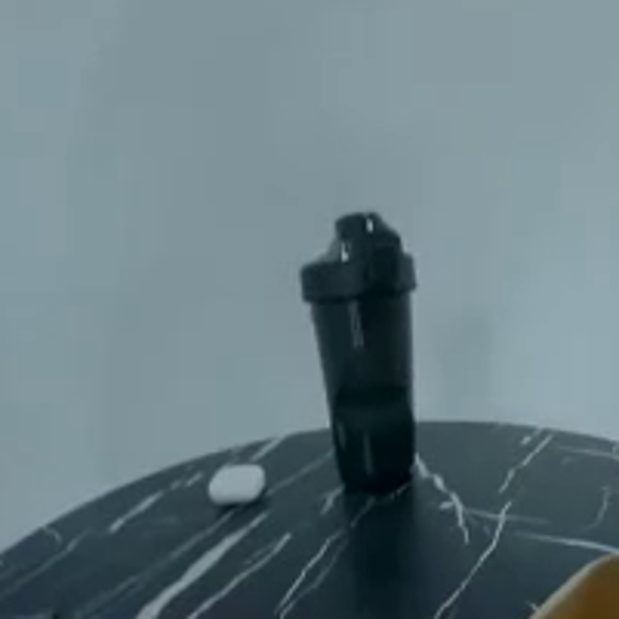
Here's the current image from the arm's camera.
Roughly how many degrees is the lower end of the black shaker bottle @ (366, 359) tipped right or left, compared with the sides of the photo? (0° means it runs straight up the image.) Right by 6°
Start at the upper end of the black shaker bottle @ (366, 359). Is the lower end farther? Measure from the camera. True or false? True
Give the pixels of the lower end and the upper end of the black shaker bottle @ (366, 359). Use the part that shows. (378, 494) and (350, 214)
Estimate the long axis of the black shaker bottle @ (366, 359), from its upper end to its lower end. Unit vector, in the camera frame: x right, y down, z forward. (0.15, 0.98, 0.12)
